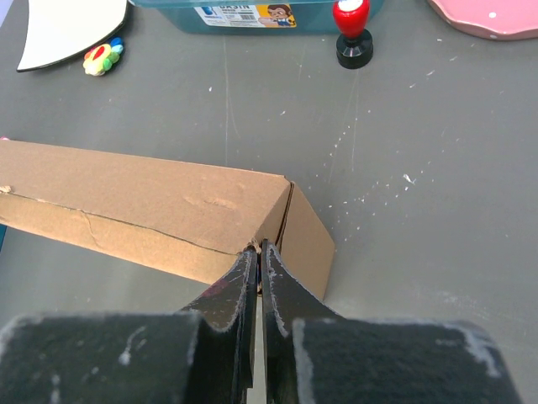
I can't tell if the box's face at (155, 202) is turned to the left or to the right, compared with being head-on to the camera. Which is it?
left
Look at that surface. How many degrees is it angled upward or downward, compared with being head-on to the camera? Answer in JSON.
{"direction": "up", "degrees": 53}
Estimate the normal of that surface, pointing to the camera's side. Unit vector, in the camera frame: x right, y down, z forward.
[-0.10, -0.76, -0.64]
